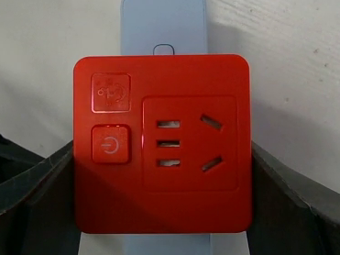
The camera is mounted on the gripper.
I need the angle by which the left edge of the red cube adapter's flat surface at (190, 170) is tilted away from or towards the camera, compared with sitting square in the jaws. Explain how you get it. Normal (right, down, forward): (-0.02, 0.01, -1.00)
Line between the fingertips: (1.00, 0.00, 0.00)
Result: away from the camera by 1°
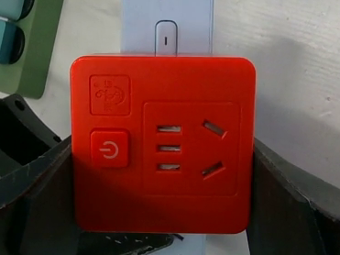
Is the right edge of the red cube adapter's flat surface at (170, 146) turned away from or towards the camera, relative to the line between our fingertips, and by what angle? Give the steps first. Normal (right, down, forward): (-0.03, 0.14, -0.99)
Line between the fingertips: (1.00, 0.00, 0.01)
Result: towards the camera by 2°
